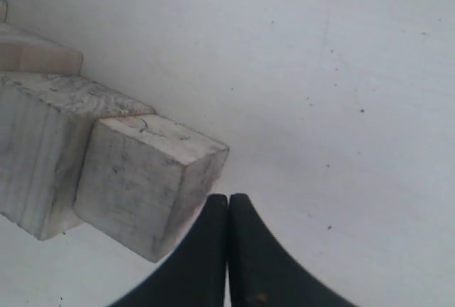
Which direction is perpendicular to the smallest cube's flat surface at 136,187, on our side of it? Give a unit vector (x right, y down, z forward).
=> x=-0.38, y=0.15, z=-0.91
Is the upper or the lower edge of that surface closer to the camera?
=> Upper.
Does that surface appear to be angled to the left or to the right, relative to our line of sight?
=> Left.
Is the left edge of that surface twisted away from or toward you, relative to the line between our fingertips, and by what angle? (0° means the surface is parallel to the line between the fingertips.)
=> Away by 23 degrees.
